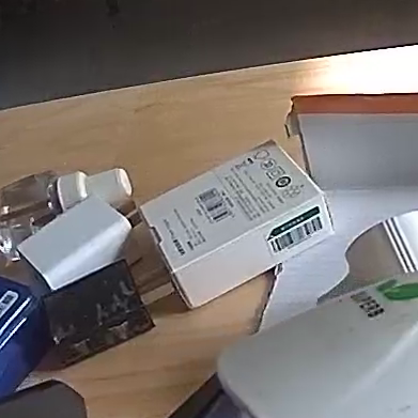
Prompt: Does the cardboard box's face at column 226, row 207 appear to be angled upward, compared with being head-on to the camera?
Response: Yes.

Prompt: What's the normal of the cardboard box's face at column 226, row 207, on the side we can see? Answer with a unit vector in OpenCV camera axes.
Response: (-0.31, -0.74, -0.60)

